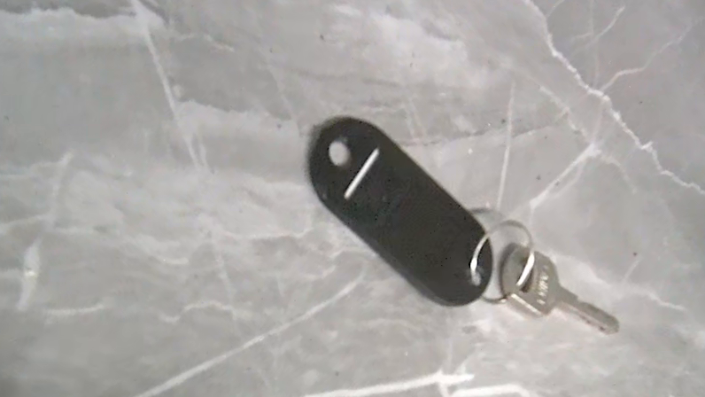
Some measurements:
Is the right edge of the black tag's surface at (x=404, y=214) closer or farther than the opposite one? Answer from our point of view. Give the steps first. Normal (right, down, forward): x=0.40, y=-0.37, z=-0.84
Result: farther
